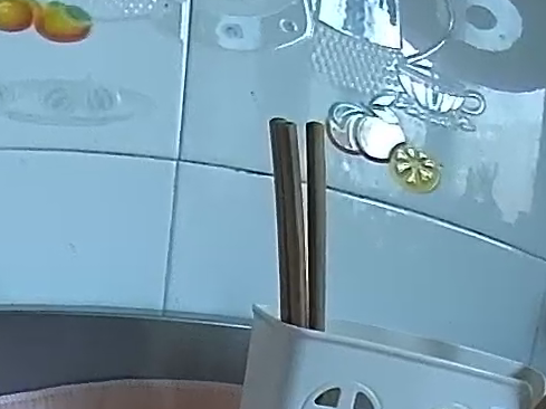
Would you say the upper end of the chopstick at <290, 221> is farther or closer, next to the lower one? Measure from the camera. Closer
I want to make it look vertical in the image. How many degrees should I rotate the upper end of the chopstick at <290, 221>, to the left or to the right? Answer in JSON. {"turn": "right", "degrees": 3}
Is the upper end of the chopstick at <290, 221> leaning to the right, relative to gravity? Nope
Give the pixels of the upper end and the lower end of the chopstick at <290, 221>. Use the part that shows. <281, 118> and <294, 325>
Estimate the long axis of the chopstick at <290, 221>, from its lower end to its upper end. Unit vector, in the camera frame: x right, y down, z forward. (-0.03, -0.94, -0.33)
